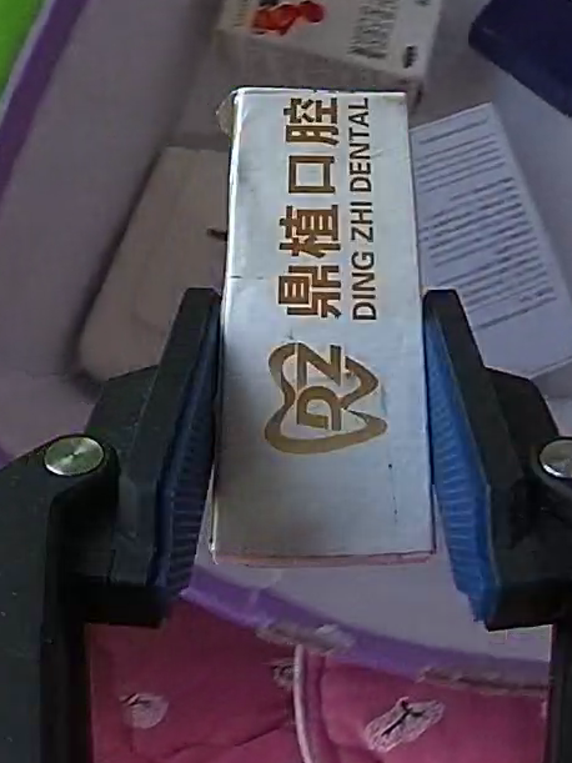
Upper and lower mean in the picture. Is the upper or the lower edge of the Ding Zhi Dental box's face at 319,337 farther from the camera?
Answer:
upper
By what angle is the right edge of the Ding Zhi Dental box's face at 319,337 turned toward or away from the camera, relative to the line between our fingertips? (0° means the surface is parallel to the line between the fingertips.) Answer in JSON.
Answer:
{"direction": "none", "degrees": 0}
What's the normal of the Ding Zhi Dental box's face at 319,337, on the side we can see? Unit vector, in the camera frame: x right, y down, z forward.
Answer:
x=-0.01, y=-0.28, z=-0.96
